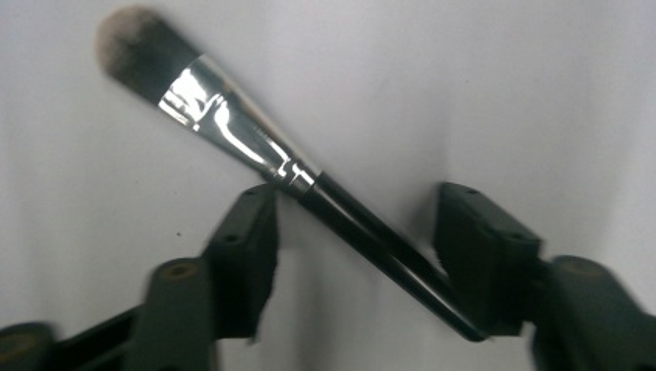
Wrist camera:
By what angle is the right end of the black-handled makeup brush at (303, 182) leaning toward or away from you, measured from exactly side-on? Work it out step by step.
Ends: right (486, 334); left (106, 18)
Axis, left to right (right, down, forward): (0.76, 0.64, 0.12)
Result: 5 deg away

